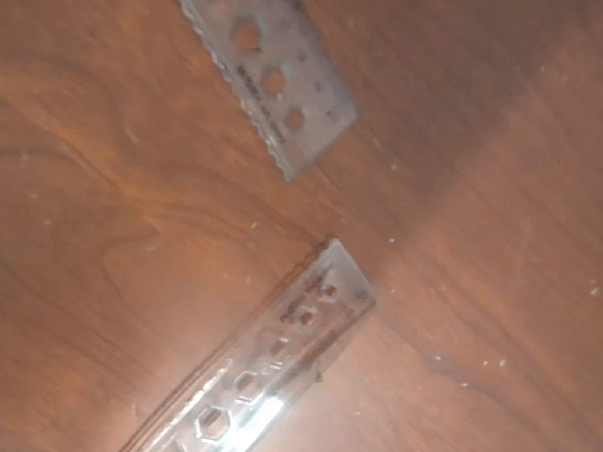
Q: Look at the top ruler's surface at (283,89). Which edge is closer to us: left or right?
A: the left edge
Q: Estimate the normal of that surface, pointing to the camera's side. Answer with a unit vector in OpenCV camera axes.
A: (0.47, -0.02, -0.88)
